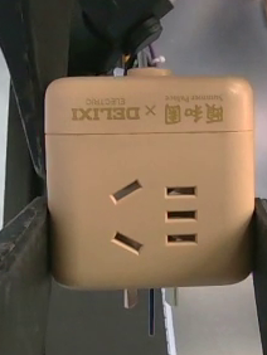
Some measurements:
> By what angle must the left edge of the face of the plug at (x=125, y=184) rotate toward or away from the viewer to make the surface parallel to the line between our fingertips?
0 degrees
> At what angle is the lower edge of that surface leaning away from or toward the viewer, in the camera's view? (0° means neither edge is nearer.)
away by 7 degrees
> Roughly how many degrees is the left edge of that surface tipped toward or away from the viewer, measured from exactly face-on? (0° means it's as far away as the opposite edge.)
away by 4 degrees
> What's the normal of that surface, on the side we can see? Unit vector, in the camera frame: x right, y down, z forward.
[-0.05, 0.11, -0.99]
